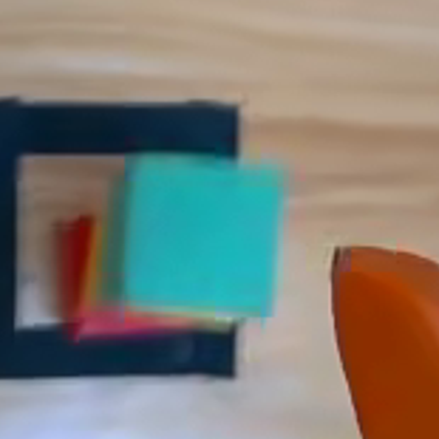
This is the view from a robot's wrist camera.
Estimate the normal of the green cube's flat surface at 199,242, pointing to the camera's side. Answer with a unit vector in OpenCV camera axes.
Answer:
x=0.22, y=-0.01, z=-0.98
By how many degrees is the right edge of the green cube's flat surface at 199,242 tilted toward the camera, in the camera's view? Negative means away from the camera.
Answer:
-12
